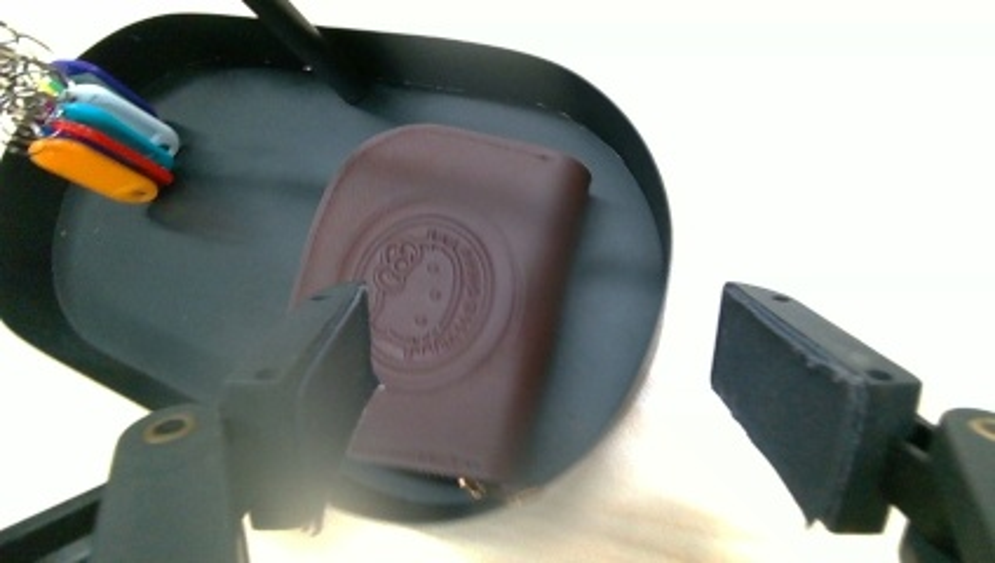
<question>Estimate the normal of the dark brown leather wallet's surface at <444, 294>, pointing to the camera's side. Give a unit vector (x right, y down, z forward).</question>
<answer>[-0.23, -0.19, -0.95]</answer>
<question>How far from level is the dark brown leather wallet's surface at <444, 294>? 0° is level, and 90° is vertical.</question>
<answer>5 degrees</answer>
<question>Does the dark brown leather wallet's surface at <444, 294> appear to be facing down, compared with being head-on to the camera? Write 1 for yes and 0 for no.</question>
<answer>0</answer>
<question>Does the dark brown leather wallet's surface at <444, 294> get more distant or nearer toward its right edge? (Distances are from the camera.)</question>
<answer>nearer</answer>
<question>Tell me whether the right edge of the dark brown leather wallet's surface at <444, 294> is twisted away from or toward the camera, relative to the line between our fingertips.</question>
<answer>toward</answer>
